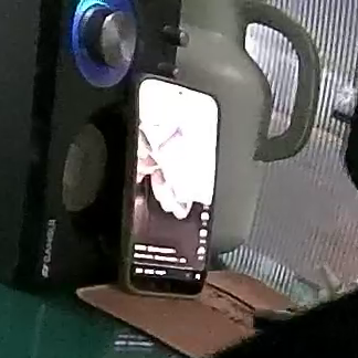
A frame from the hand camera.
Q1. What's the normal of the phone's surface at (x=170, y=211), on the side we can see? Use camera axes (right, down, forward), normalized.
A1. (0.70, 0.11, -0.71)

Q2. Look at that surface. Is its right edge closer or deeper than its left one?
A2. deeper

